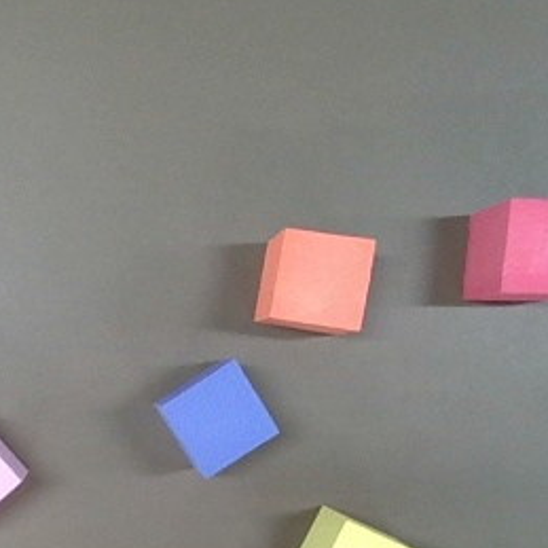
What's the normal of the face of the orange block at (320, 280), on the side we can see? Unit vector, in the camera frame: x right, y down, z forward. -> x=0.20, y=-0.09, z=-0.98
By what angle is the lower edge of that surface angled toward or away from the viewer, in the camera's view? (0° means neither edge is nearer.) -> toward the viewer by 5 degrees
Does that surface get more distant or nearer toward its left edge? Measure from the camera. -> nearer
